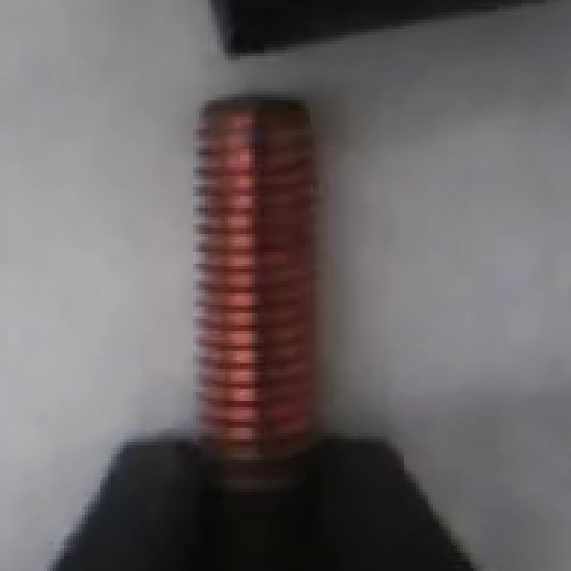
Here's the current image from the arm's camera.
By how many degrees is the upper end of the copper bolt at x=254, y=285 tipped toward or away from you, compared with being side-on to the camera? toward by 9 degrees
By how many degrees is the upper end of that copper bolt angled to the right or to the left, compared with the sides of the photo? left by 1 degree
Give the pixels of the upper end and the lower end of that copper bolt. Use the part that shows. x=250, y=97 and x=258, y=478
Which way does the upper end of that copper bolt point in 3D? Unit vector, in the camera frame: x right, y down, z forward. (-0.02, -0.99, -0.15)
